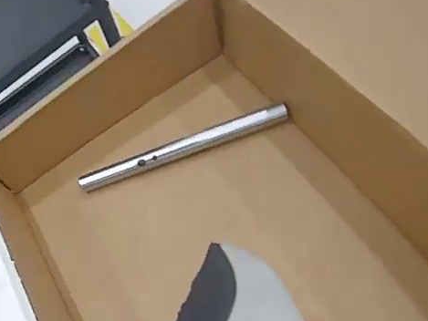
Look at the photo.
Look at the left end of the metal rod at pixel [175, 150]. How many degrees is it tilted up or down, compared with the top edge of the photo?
20 deg down
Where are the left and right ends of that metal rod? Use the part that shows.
[79, 185] and [287, 110]
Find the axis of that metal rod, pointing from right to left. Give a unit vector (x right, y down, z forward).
(-0.94, 0.33, -0.03)
